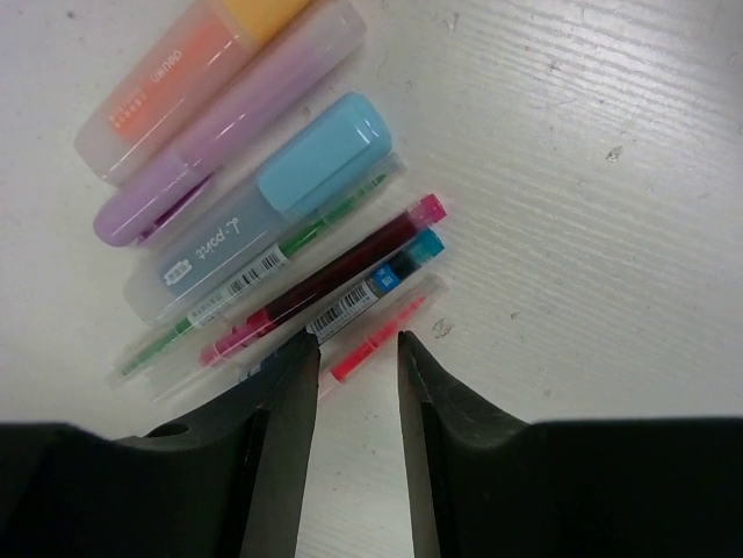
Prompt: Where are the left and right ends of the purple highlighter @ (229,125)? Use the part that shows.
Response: (109,246) and (352,5)

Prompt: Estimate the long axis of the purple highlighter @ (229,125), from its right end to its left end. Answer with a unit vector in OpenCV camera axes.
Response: x=-0.76, y=0.58, z=0.28

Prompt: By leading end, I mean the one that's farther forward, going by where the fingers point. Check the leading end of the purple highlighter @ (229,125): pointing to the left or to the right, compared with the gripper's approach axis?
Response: to the right

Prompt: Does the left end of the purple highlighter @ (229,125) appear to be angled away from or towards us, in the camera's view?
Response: away from us

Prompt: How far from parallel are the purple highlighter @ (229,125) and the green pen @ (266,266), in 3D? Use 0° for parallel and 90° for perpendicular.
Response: 3 degrees

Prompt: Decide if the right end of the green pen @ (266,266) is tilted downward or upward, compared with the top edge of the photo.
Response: upward

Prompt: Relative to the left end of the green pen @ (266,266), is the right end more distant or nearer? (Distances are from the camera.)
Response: nearer

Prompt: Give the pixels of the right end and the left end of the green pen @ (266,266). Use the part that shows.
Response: (403,164) and (113,380)

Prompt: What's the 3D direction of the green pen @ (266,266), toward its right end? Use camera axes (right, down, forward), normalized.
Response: x=0.80, y=-0.54, z=-0.28

